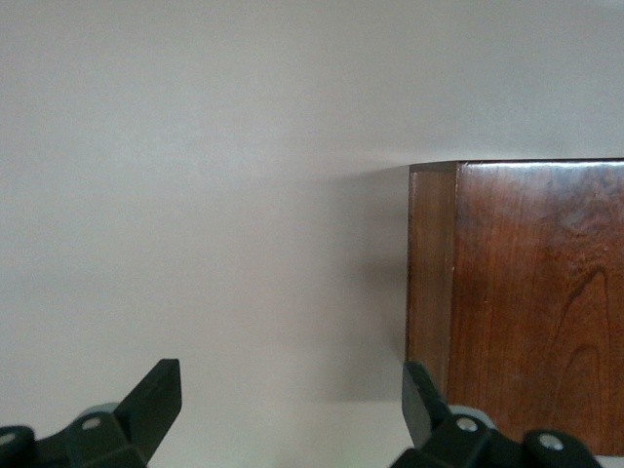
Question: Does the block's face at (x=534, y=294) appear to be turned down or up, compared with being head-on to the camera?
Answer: down

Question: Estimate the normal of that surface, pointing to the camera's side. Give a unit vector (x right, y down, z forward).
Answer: x=-0.03, y=0.15, z=-0.99

